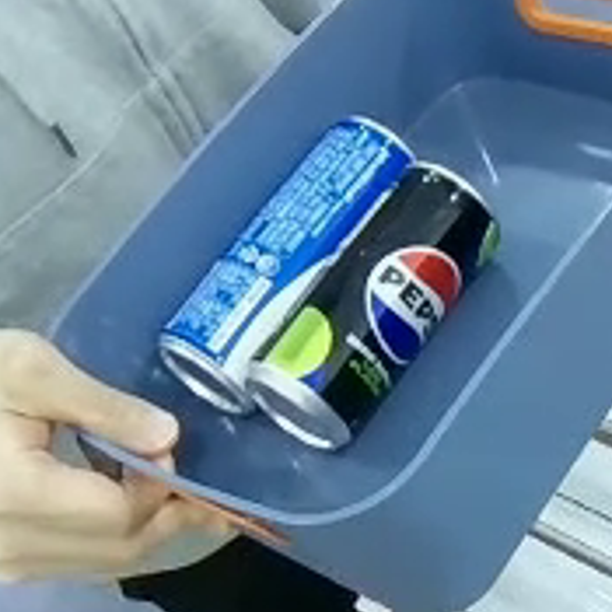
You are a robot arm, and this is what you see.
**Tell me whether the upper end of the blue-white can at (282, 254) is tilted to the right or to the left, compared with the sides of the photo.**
Right.

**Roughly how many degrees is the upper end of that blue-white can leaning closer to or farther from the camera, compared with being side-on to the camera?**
Farther by 20°.

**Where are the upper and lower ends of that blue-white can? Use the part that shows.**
(386, 128) and (183, 383)

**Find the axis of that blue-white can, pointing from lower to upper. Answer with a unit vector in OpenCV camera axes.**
(0.57, -0.75, 0.32)

